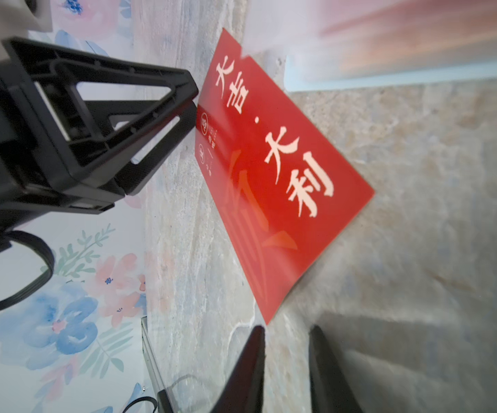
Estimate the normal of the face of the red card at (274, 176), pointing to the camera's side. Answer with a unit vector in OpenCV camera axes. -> (-0.86, 0.04, -0.52)
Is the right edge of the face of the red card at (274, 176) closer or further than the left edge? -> Closer.
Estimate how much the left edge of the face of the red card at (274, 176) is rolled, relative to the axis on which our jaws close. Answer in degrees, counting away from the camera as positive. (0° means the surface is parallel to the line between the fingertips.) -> 48
